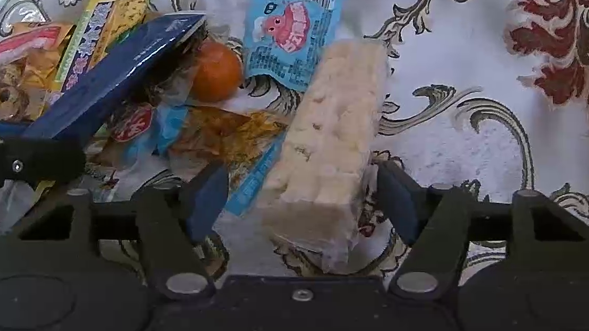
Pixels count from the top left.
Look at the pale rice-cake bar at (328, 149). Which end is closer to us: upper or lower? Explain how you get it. Ends: upper (364, 37); lower (289, 260)
Axis, lower to upper (right, down, forward): (0.30, -0.74, 0.60)
Result: Lower.
